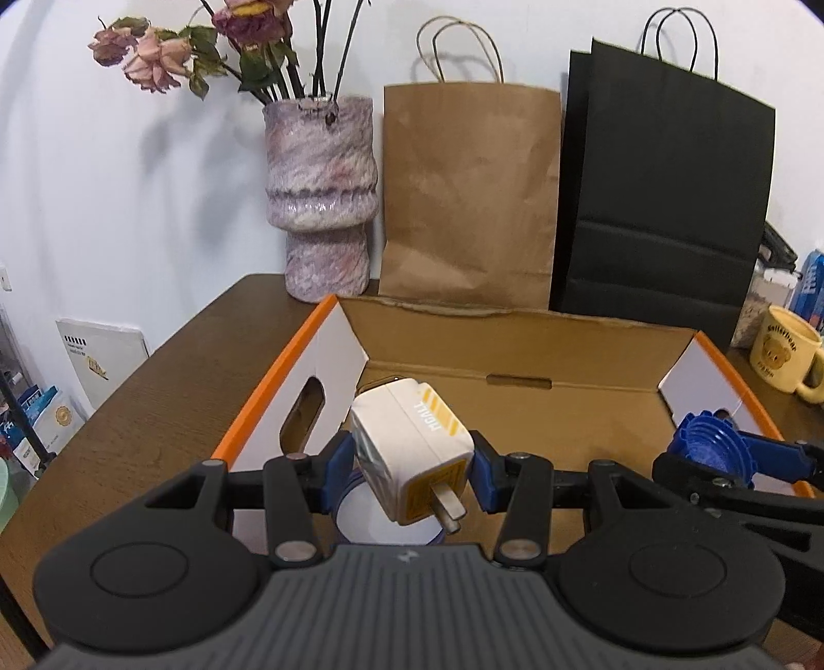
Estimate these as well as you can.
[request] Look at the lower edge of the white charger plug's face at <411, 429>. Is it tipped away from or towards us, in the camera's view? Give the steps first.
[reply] Normal (right, down, forward): (0.02, -0.78, -0.63)
Result: Towards
